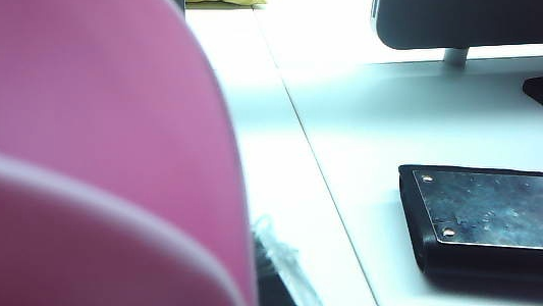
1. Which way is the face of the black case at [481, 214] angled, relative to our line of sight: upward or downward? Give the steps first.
Normal (right, down, forward): [0.02, -0.77, -0.64]
Result: Up.
